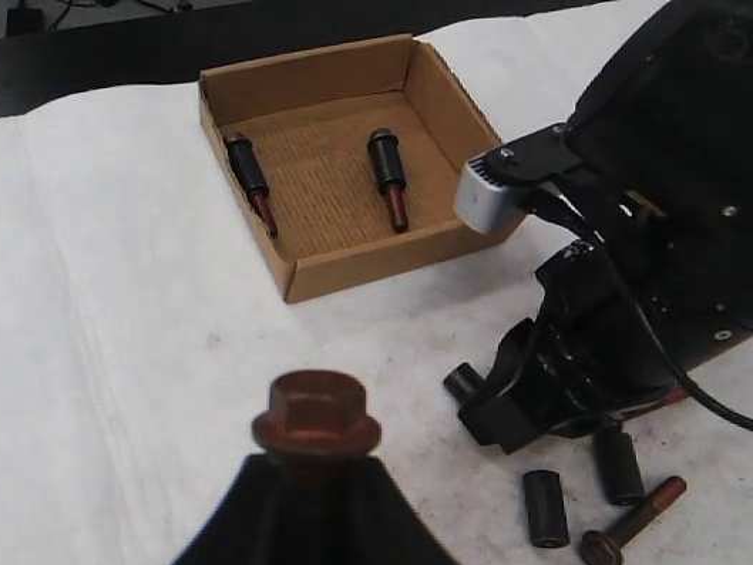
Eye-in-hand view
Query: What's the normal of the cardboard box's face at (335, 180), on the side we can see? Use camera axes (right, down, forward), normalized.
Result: [0.22, -0.56, -0.80]
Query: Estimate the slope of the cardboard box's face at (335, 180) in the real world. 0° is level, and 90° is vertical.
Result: 0 deg.
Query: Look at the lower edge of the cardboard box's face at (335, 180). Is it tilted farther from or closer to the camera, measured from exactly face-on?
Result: Closer.
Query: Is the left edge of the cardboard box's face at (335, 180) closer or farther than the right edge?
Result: Closer.
